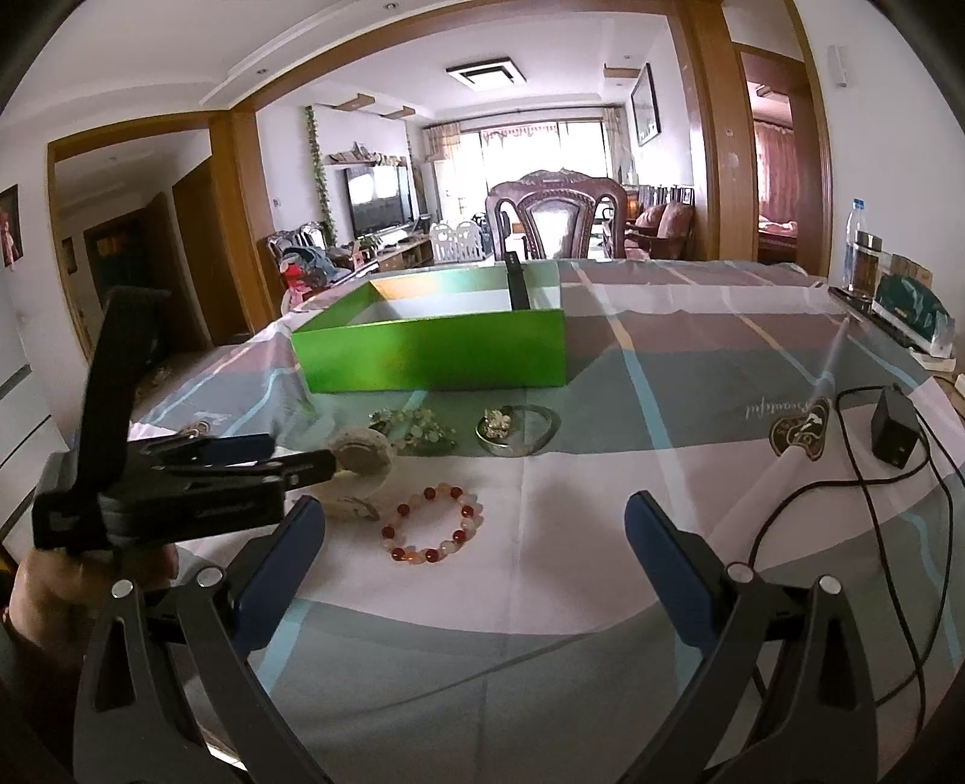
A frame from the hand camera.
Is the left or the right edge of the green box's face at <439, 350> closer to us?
Right.

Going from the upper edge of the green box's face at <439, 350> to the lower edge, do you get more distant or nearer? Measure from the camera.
More distant.

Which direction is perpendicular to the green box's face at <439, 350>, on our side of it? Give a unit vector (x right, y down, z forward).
x=-0.16, y=0.54, z=-0.83

